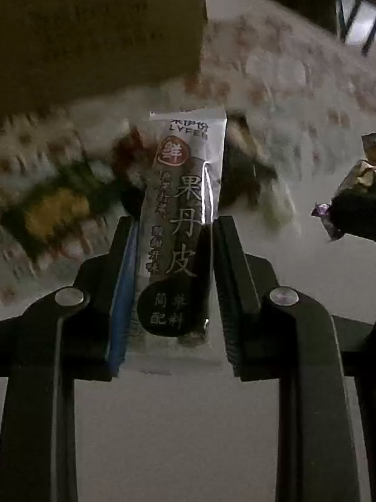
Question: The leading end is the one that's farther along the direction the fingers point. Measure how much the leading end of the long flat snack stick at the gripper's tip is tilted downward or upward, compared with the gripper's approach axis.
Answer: Upward by 37 deg.

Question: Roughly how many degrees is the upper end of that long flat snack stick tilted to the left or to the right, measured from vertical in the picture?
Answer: To the right by 8 deg.

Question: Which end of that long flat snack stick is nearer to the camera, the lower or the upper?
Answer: The lower end.

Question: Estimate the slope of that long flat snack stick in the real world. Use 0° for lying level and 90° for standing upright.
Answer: 12 deg.

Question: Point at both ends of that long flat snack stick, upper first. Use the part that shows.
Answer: column 196, row 106 and column 160, row 356

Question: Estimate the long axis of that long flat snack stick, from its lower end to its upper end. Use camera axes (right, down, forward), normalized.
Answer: (0.12, -0.94, 0.33)

